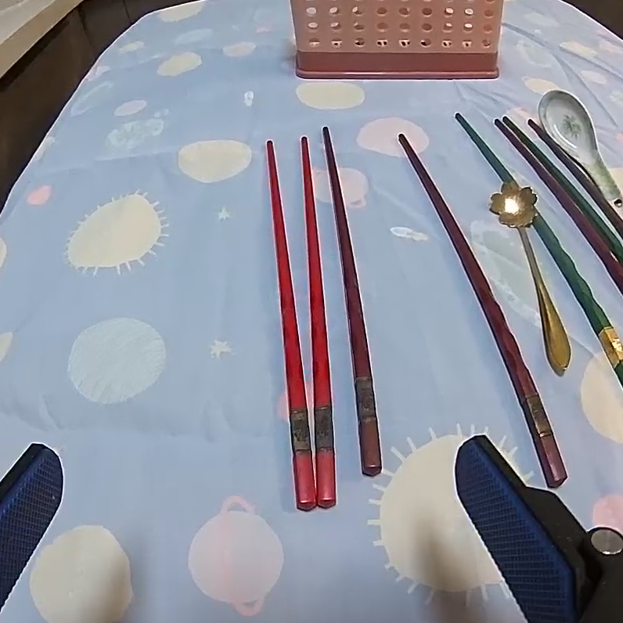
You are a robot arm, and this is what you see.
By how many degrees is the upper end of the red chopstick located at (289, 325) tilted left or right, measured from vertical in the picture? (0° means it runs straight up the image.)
Left by 6°.
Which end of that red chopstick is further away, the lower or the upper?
Upper.
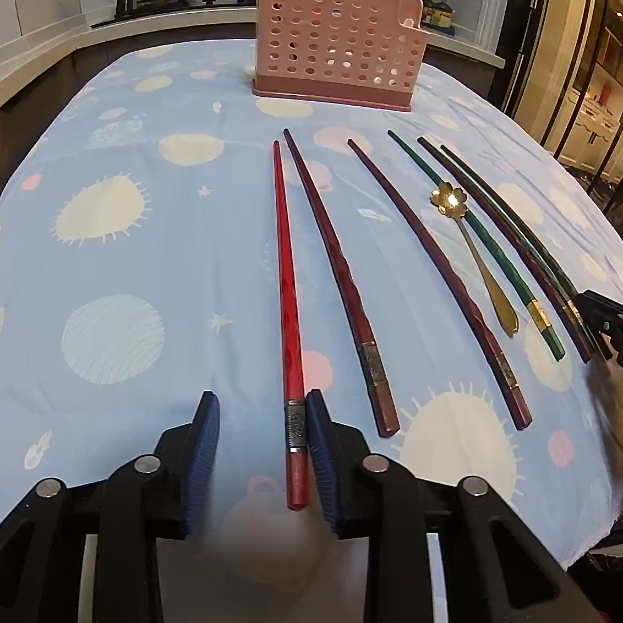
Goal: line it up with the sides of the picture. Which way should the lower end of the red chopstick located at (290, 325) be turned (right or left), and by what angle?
Turn it left by 4°.
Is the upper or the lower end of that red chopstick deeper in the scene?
Upper.
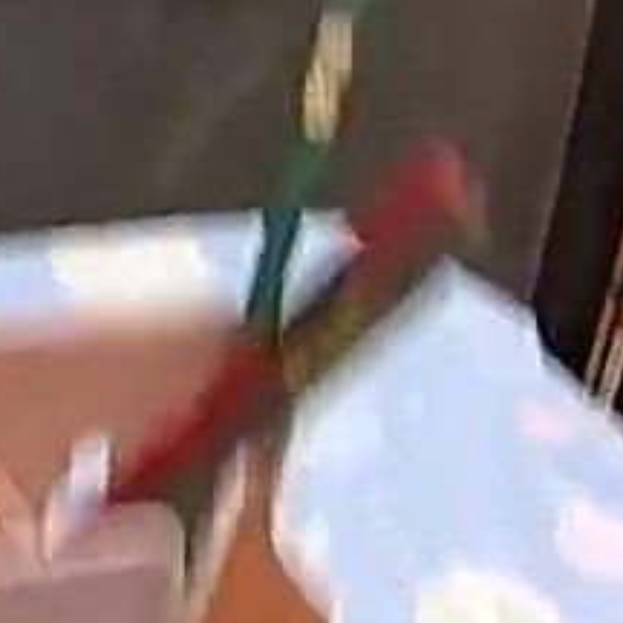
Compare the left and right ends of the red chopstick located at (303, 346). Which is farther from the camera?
Left.
